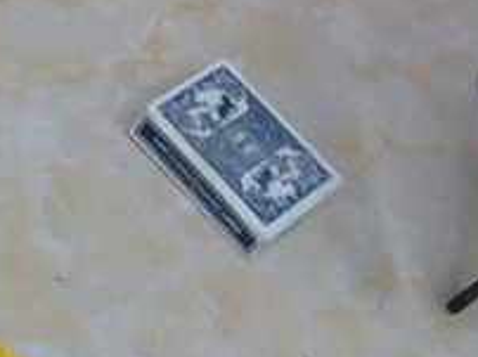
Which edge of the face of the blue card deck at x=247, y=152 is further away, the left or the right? Right
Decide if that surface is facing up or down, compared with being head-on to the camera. Up
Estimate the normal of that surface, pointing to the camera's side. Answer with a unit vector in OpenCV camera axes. x=0.46, y=-0.56, z=-0.68
